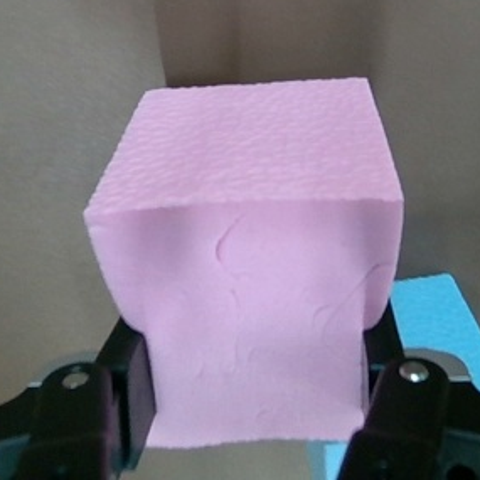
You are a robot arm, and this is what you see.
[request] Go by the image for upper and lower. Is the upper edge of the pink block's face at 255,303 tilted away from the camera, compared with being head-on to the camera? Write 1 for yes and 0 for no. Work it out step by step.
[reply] Normal (right, down, forward): (-0.03, 0.60, -0.80)
Result: 0
